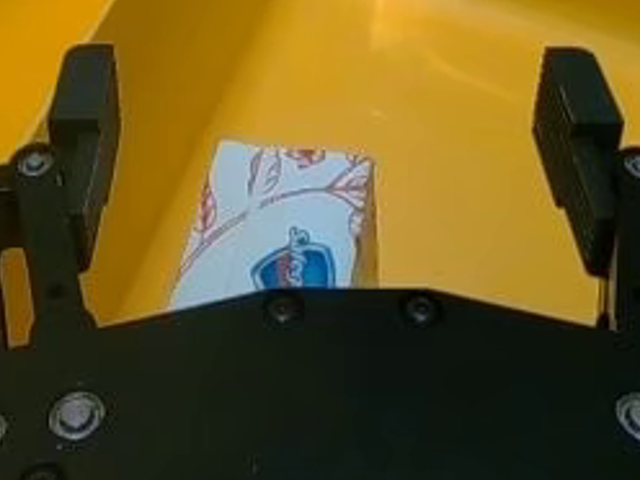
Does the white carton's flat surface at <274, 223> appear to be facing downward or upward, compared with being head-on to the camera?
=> upward
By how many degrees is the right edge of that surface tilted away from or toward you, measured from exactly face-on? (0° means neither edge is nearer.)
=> 0 degrees
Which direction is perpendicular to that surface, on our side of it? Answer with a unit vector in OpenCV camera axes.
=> [0.03, -0.45, -0.89]
